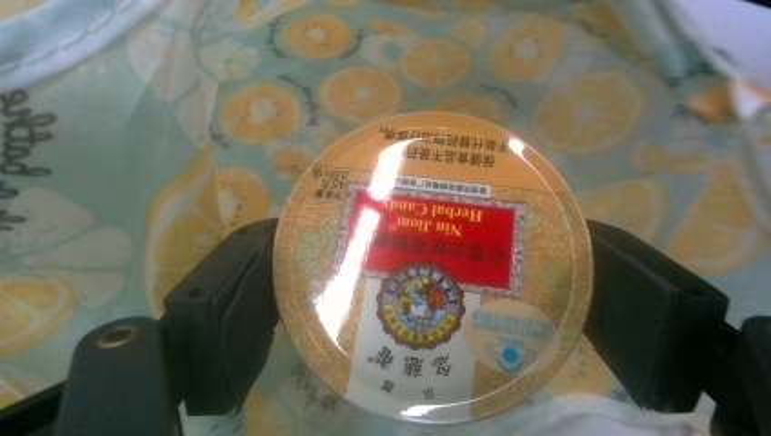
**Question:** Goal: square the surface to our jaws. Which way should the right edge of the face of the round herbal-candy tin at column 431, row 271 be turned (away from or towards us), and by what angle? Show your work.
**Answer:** Normal (right, down, forward): [-0.05, -0.24, -0.97]
Line between the fingertips: [1.00, 0.00, 0.00]
Result: Turn it 3° away from us

